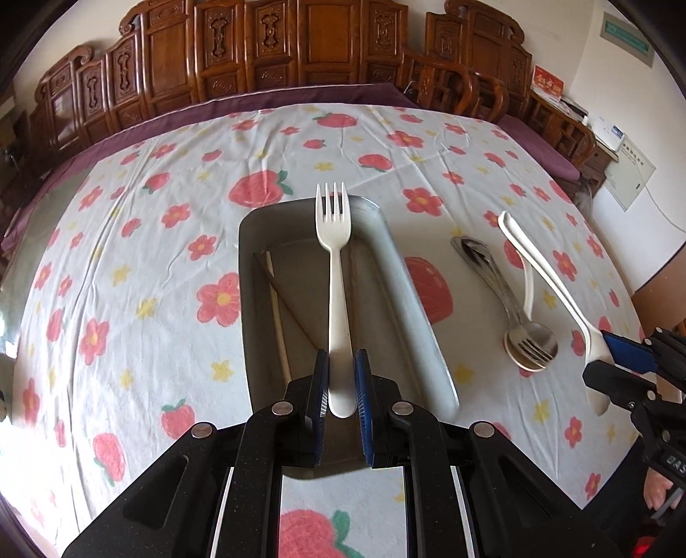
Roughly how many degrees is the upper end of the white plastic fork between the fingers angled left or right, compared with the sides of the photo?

left by 3°

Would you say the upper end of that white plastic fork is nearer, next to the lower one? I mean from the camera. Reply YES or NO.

NO

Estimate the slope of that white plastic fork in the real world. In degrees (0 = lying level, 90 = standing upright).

6°

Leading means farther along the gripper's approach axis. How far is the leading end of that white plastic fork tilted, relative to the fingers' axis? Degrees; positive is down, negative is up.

-38

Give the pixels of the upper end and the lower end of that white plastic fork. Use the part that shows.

(x=331, y=182) and (x=344, y=417)

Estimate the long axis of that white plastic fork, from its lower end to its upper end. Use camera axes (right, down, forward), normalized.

x=-0.05, y=-0.78, z=0.63

